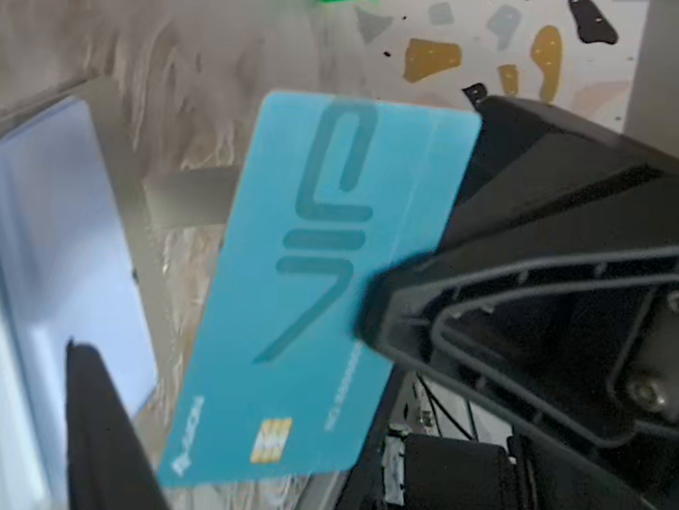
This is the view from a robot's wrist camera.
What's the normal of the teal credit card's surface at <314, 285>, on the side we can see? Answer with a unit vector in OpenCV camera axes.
x=0.57, y=0.53, z=-0.63

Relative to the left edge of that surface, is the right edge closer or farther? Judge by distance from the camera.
farther

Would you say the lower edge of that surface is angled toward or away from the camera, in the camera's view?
away

